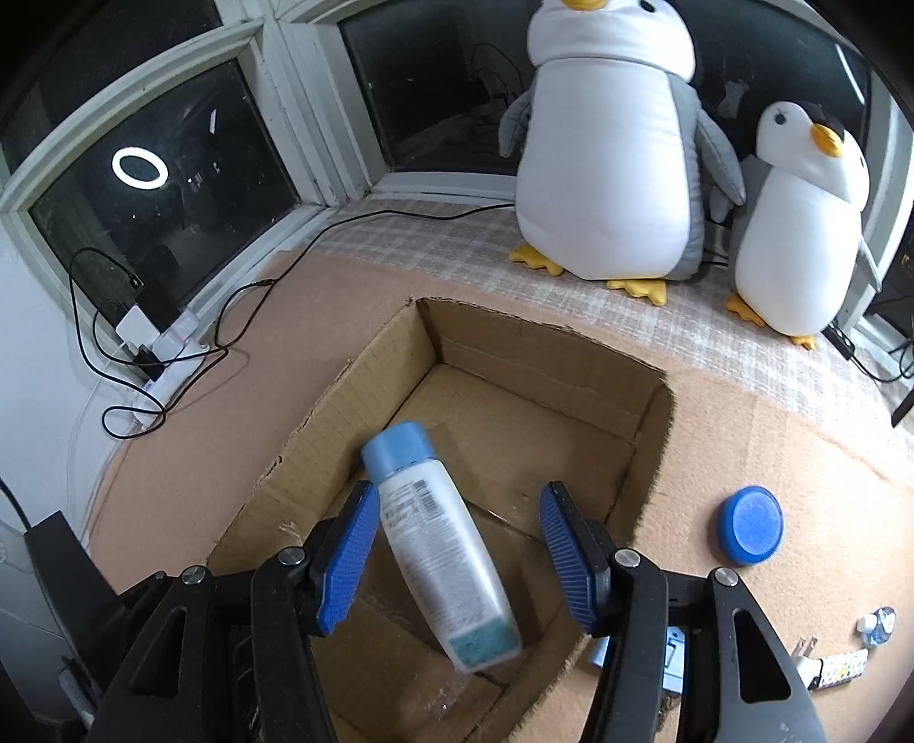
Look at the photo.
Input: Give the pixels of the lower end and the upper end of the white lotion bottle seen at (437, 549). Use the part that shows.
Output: (494, 665) and (387, 427)
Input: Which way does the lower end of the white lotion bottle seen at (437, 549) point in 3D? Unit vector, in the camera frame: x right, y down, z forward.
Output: (0.40, 0.72, -0.56)
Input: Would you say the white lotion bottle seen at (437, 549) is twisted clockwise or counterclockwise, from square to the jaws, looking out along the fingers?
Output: Counterclockwise.
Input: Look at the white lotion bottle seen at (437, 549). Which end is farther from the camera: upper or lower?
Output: The upper end.
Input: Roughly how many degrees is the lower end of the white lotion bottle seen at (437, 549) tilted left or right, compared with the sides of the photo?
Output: 24° right.
